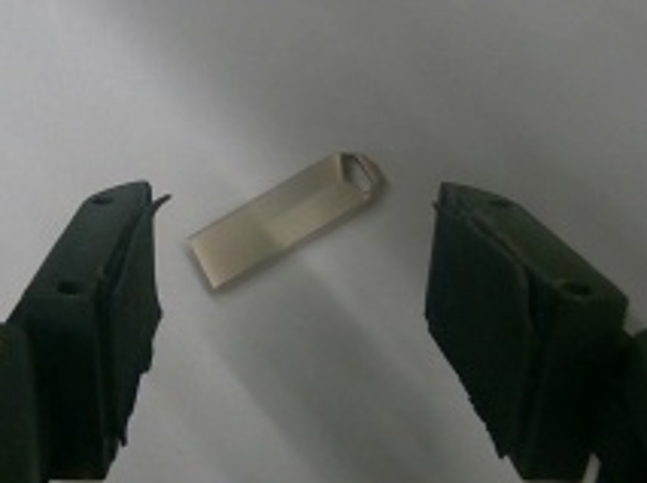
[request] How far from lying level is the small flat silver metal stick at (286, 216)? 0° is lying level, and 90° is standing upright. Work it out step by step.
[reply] Ends: right (375, 164); left (198, 267)
Axis, left to right (right, down, forward): [0.85, -0.51, 0.11]
Up: [-0.04, -0.25, -0.97]
Result: 1°.
